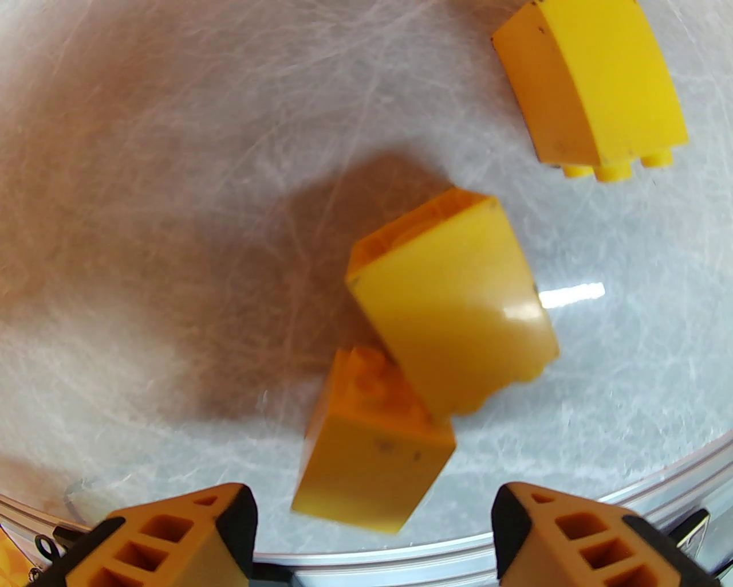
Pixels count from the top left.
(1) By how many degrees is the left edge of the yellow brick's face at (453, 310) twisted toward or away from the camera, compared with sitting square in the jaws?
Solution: 4 deg away
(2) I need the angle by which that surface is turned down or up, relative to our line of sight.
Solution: 22 deg down
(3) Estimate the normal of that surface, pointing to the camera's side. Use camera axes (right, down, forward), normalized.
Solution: (-0.02, 0.33, -0.94)
